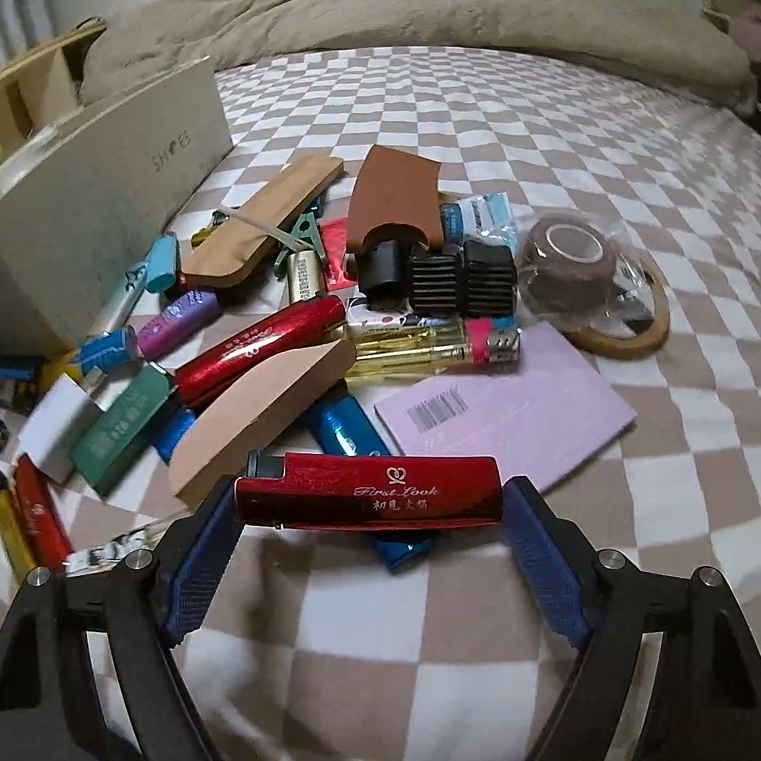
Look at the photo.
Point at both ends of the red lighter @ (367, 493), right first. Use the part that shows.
(501, 489) and (234, 488)
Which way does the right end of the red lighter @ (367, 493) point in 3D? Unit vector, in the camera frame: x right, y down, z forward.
[1.00, 0.03, 0.09]
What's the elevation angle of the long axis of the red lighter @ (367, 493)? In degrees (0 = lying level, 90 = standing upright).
10 deg
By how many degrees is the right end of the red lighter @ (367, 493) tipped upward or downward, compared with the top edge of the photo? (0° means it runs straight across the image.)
0 deg
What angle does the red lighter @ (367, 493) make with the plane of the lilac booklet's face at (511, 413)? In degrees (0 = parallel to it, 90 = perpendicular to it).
10 deg
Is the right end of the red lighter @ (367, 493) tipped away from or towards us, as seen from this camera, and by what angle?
away by 4 deg
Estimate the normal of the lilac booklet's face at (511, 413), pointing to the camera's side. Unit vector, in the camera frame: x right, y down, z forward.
[-0.08, -0.58, -0.81]
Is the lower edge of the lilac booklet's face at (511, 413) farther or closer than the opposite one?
closer
